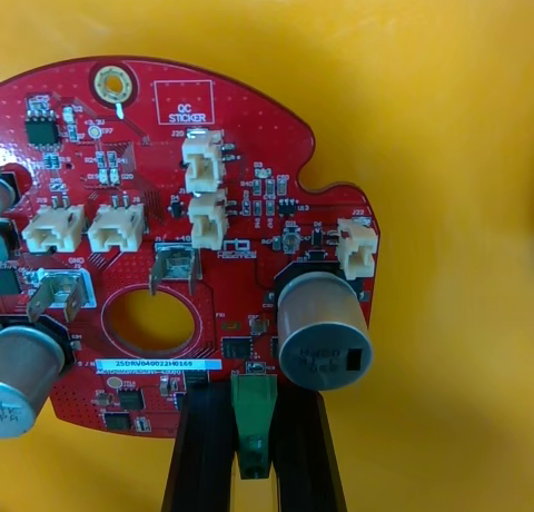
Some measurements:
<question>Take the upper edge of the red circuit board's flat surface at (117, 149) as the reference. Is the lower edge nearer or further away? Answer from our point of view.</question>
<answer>further away</answer>
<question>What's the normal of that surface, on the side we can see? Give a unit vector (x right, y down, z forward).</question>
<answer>x=0.02, y=0.52, z=-0.86</answer>
